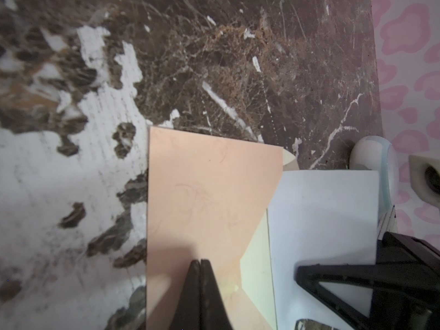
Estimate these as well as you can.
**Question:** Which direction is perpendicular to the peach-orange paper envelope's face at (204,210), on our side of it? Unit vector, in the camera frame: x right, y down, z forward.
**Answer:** [0.67, -0.04, -0.74]

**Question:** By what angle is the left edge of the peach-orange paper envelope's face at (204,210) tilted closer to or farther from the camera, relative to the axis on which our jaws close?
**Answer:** closer by 35°

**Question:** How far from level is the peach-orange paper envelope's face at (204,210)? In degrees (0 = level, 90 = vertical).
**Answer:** 1°

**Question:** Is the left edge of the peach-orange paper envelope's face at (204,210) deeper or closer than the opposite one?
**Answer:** closer

